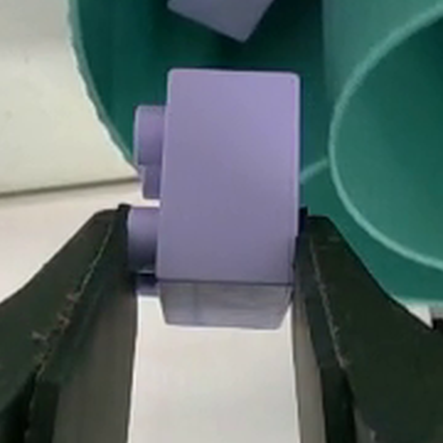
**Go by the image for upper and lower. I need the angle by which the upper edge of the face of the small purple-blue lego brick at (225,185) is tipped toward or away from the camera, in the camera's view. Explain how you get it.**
Normal (right, down, forward): x=0.01, y=-0.17, z=-0.99
Result: 12° away.

